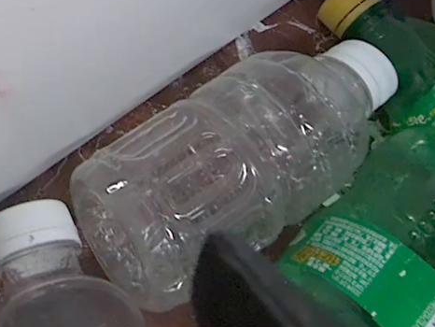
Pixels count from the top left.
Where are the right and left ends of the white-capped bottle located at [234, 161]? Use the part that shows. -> [391, 62] and [92, 250]
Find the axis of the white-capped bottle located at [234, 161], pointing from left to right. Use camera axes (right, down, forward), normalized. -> [0.72, -0.48, 0.51]
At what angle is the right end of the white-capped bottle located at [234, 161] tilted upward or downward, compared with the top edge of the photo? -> 32 deg up
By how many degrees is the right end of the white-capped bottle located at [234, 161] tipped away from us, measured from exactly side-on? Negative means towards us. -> 33
